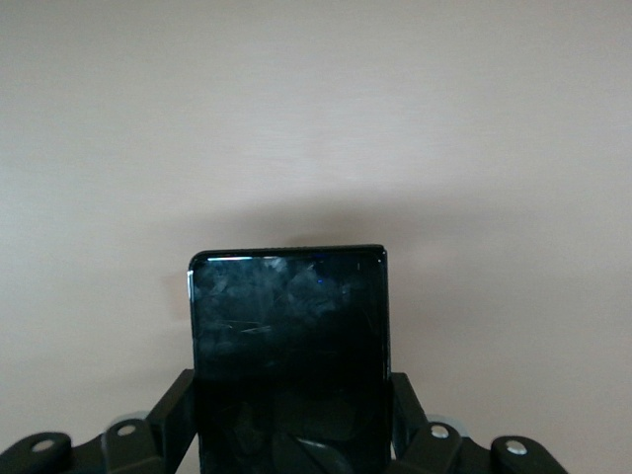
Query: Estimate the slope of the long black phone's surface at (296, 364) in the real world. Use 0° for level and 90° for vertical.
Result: 6°.
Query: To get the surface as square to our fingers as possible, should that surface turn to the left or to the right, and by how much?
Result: Turn it right by 1°.
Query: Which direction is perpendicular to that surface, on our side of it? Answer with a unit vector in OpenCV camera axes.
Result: (-0.02, 0.02, -1.00)
